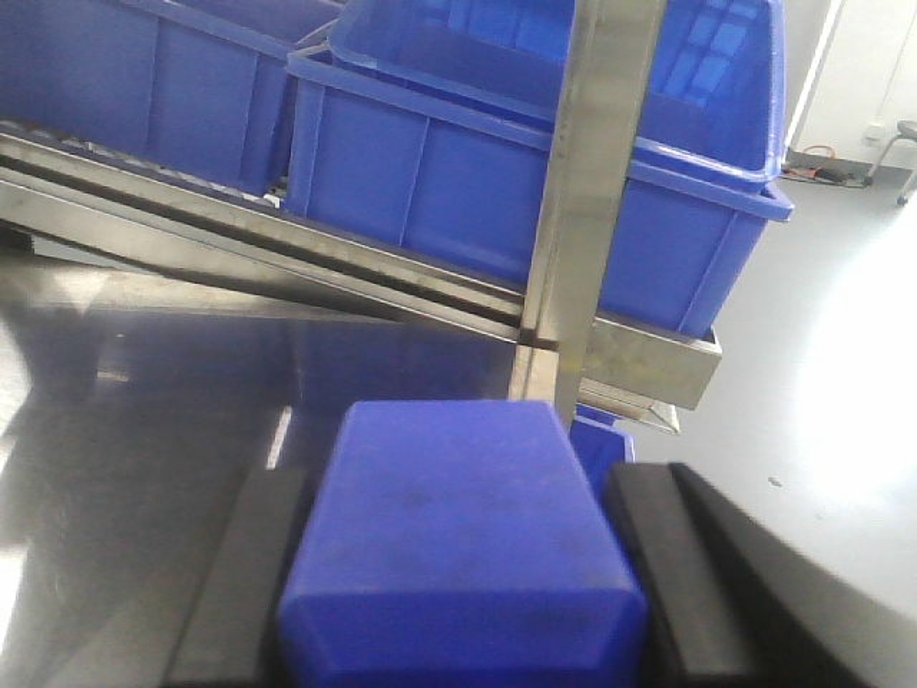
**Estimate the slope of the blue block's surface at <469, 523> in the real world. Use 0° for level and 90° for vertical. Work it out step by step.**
Normal (right, down, forward): (-0.01, -0.94, -0.35)
Up: (0.12, -0.87, -0.49)
Result: 12°

